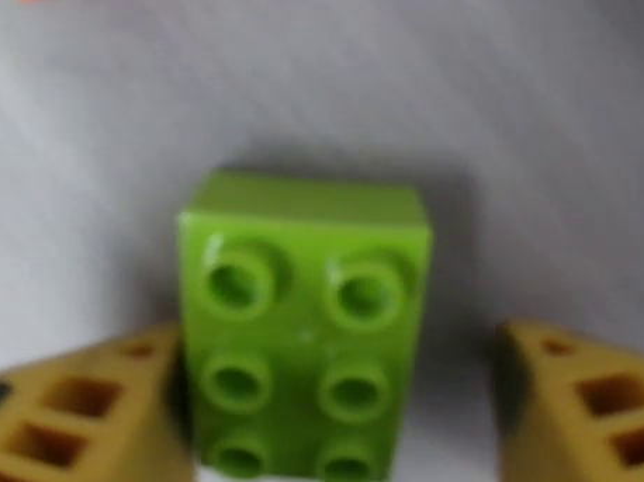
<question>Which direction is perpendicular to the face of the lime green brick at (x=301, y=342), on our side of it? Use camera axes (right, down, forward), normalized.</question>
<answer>x=-0.04, y=0.38, z=-0.92</answer>
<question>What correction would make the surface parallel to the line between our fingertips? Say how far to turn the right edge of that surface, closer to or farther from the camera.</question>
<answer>turn it closer to the camera by 1°</answer>
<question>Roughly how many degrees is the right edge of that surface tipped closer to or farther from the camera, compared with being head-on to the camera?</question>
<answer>closer to the camera by 5°</answer>
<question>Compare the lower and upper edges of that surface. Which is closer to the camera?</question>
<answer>the upper edge</answer>
